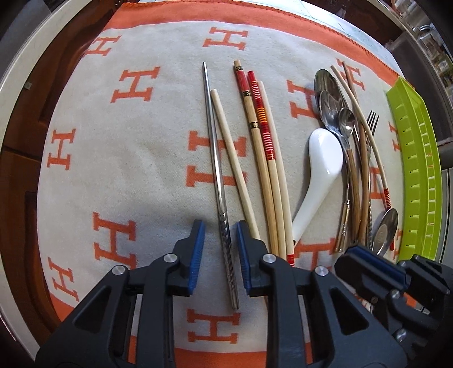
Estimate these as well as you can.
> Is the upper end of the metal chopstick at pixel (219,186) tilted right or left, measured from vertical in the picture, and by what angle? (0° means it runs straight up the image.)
7 degrees left
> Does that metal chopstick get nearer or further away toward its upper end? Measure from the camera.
further away
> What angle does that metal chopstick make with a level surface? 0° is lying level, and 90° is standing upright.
1 degree
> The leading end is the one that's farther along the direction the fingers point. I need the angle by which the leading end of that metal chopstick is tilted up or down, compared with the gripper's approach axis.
66 degrees up
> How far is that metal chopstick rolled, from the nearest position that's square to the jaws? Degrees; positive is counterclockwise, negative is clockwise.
8
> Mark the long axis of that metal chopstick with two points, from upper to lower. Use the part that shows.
(204,61) and (235,310)
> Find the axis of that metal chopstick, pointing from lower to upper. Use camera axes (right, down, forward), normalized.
[-0.13, -0.99, 0.10]
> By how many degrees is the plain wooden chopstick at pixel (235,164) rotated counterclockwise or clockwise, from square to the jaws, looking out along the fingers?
16 degrees counterclockwise
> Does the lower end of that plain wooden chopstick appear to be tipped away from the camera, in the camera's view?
no
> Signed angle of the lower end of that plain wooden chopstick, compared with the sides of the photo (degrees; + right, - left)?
16
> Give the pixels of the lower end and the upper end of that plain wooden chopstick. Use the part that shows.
(255,240) and (212,89)
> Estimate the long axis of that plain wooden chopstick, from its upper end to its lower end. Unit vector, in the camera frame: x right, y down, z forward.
[0.26, 0.96, -0.10]
